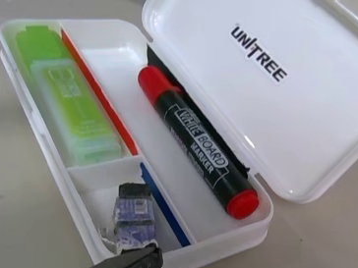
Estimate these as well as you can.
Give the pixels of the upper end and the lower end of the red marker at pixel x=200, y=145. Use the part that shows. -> x=143, y=68 and x=251, y=214
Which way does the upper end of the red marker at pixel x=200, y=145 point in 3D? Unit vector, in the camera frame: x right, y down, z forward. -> (-0.41, -0.58, 0.70)
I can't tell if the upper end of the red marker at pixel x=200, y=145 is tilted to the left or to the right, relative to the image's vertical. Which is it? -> left
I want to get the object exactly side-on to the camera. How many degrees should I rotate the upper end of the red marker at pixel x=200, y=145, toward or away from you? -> turn it toward me by 44 deg
